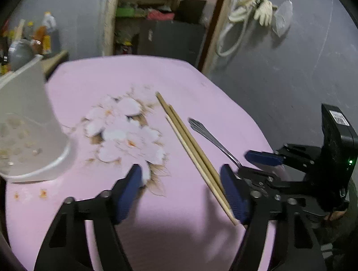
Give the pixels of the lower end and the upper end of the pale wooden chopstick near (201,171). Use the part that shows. (236,225) and (166,115)
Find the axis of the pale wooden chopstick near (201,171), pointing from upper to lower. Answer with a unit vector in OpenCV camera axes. [0.45, 0.71, -0.55]
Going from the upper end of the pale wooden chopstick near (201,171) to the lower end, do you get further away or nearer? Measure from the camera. Nearer
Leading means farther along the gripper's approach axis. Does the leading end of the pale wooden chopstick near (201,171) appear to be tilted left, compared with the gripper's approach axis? Yes
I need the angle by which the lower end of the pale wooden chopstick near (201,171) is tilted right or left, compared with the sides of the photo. Right by 33°
